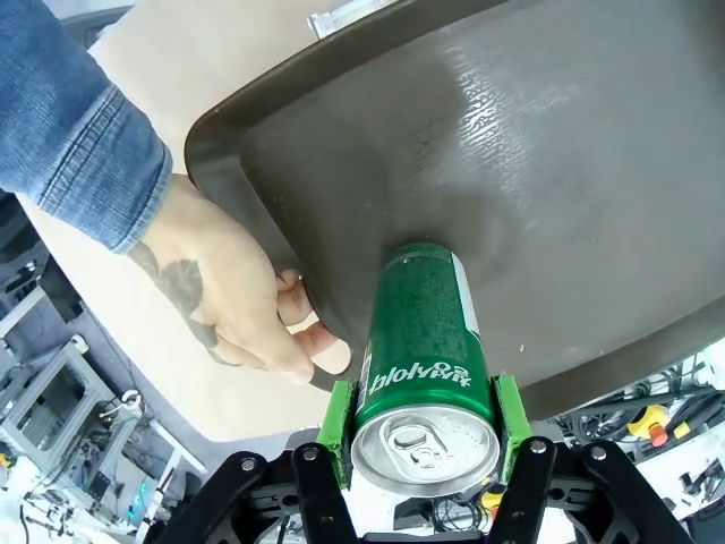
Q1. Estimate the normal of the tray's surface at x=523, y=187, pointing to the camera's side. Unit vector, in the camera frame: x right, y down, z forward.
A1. (-0.09, 0.50, -0.86)

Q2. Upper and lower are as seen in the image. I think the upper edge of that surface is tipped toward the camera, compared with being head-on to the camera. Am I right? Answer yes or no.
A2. Yes

